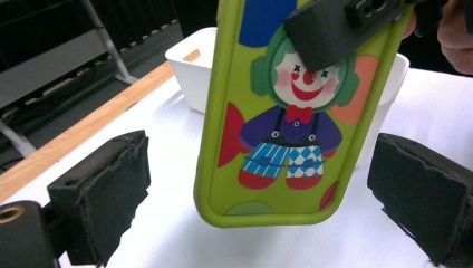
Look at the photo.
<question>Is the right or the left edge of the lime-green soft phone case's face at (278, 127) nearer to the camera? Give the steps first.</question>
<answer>Normal (right, down, forward): (0.24, 0.35, -0.91)
Result: The left edge</answer>
